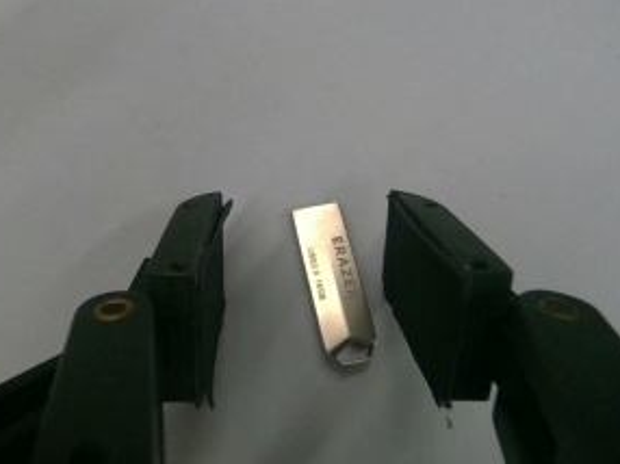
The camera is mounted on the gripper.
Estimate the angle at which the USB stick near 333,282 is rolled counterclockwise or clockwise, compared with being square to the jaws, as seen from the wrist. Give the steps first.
Ends: upper 314,205; lower 353,365
Axis, lower to upper (right, down, forward): [-0.21, -0.92, 0.32]
Fingers: [-0.10, -0.36, 0.93]
Result: 13 deg CCW.
